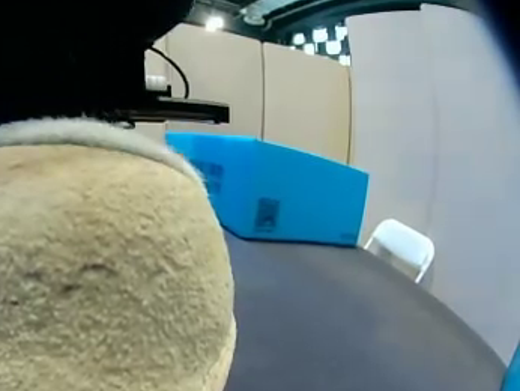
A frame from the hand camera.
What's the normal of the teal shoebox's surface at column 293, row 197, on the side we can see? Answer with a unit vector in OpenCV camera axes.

(0.56, 0.24, -0.79)

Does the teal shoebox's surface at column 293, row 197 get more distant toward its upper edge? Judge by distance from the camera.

No

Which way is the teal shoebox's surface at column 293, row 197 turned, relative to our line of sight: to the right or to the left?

Right

